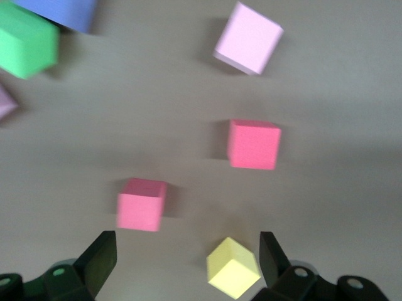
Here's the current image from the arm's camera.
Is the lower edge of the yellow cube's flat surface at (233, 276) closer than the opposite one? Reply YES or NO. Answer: NO
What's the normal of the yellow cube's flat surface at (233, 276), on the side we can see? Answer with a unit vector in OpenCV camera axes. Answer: (0.01, 0.26, -0.97)
